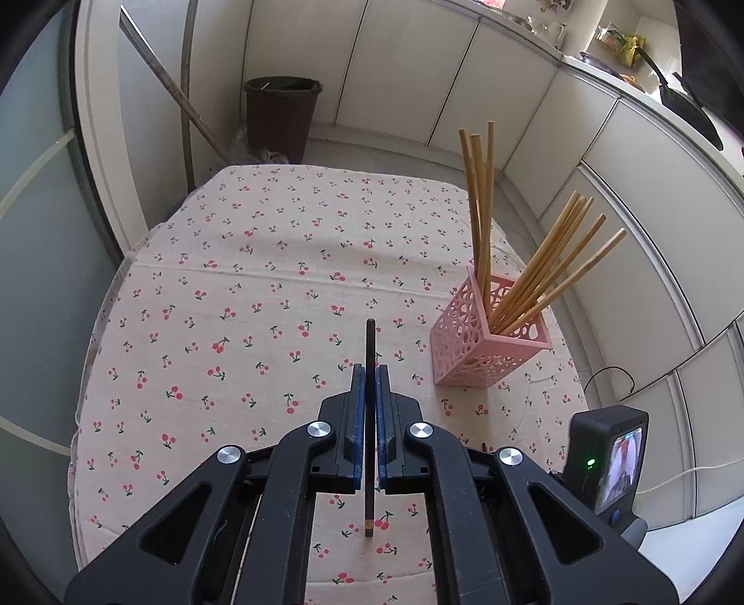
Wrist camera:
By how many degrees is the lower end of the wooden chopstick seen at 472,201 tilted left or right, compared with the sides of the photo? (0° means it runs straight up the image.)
6° right.
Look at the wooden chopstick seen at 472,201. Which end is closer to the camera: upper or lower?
The upper end.
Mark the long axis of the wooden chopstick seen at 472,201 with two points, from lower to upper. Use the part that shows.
478,275 and 462,128
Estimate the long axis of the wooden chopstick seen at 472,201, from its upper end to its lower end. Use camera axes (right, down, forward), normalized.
[0.20, 0.86, 0.47]
